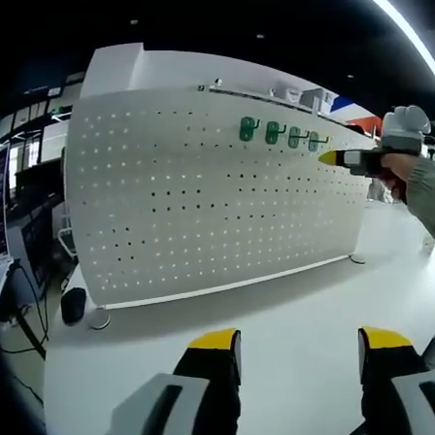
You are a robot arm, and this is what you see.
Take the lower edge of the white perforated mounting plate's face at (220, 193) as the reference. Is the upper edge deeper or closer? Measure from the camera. Closer.
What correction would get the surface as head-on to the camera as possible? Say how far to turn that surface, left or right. Turn it left by 17 degrees.
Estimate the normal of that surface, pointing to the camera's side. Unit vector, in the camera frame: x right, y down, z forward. [0.27, 0.29, -0.92]
